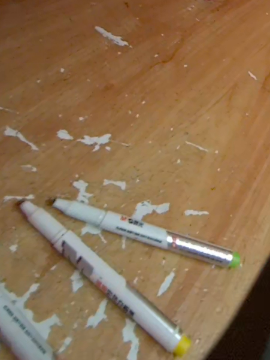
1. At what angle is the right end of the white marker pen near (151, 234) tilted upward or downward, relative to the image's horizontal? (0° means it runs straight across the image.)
18 degrees down
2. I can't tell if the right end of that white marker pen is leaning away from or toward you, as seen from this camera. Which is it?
Away
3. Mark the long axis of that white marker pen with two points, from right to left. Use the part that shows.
(240, 263) and (52, 203)
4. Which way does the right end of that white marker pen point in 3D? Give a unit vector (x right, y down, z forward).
[0.88, 0.41, 0.23]
